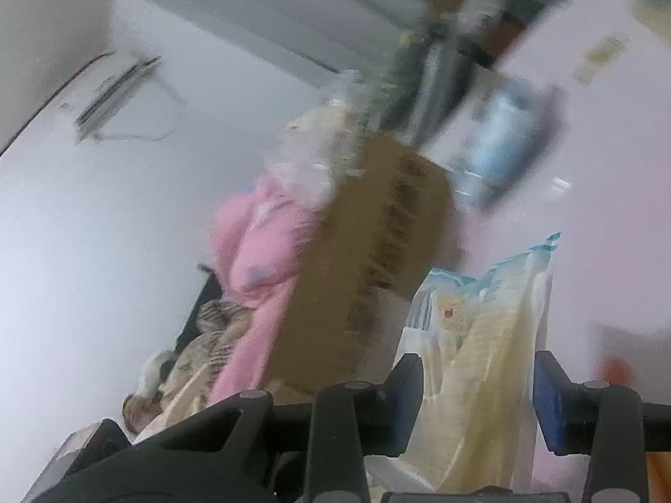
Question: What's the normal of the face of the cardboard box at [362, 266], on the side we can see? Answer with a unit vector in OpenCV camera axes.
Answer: x=0.37, y=-0.41, z=-0.84

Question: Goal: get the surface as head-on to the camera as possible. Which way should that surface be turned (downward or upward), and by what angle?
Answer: turn it down by 25°

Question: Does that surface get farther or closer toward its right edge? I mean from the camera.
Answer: farther

